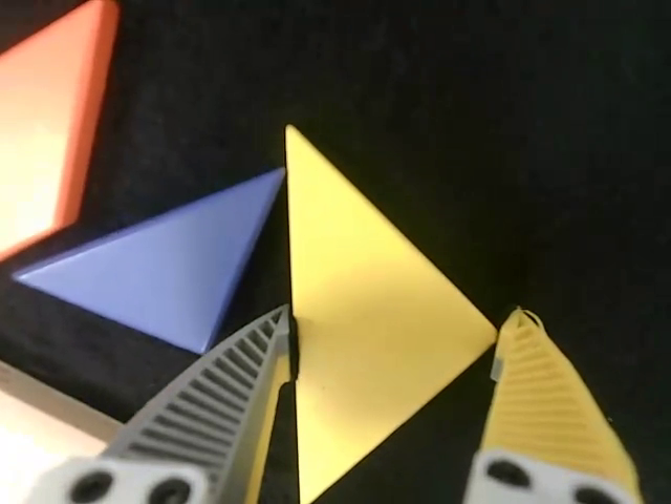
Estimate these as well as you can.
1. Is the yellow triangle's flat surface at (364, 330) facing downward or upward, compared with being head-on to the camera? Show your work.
Normal (right, down, forward): (-0.03, 0.27, -0.96)
Result: Down
